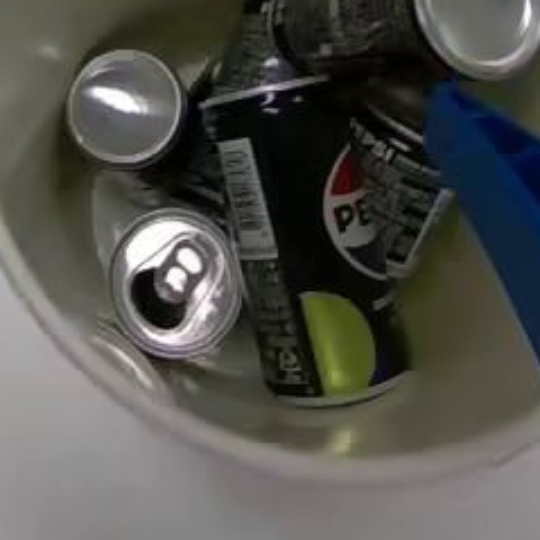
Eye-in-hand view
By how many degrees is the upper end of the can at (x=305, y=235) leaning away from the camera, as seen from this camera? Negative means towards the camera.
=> -3
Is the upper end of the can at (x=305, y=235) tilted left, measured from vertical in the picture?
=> yes
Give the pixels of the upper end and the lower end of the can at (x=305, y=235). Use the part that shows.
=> (x=278, y=85) and (x=336, y=404)
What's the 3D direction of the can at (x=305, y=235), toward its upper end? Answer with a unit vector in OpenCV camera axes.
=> x=-0.14, y=-0.99, z=-0.08
